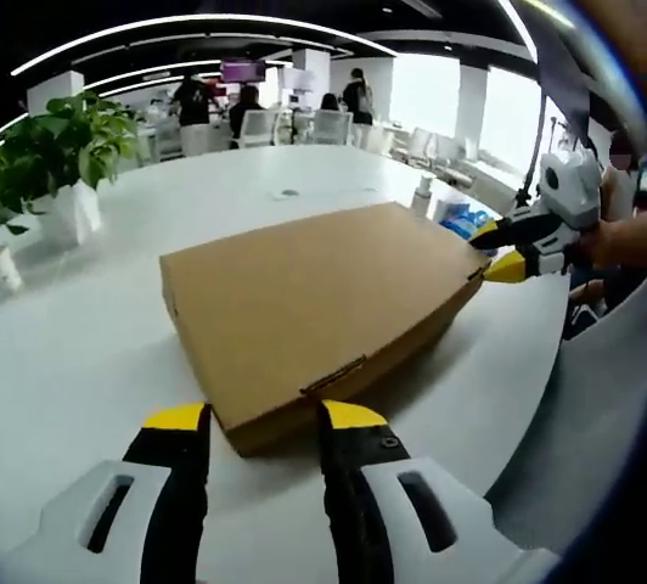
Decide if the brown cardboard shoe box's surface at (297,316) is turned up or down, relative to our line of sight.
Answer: up
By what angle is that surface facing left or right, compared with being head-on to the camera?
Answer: right by 6 degrees
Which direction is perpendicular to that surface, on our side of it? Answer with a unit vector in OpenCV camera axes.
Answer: (0.14, -0.73, -0.67)
